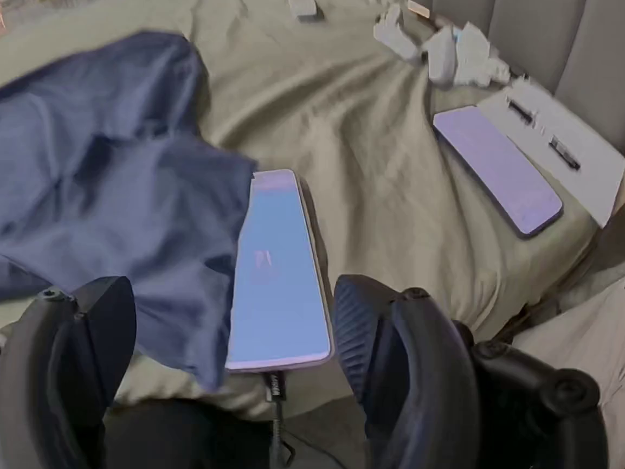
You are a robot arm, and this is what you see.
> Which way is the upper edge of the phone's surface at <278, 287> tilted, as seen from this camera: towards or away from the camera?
Away from the camera.
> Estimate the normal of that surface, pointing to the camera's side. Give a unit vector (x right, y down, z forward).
x=0.07, y=-0.52, z=-0.85
